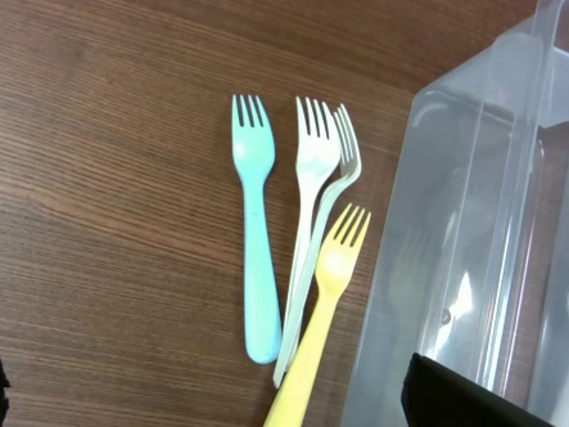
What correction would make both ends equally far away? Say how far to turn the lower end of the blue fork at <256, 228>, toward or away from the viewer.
Turn it away from the viewer by 2°
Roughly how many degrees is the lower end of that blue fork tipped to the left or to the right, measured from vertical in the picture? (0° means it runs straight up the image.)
To the right by 3°
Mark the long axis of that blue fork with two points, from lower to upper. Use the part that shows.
<263, 363> and <249, 94>
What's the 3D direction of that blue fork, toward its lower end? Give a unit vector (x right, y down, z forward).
[0.06, 1.00, -0.06]
